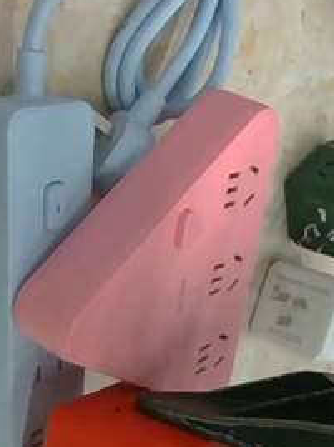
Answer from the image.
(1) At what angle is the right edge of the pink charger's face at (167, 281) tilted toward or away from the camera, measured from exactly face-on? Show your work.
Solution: Normal (right, down, forward): (0.71, 0.29, -0.64)
Result: away from the camera by 49°
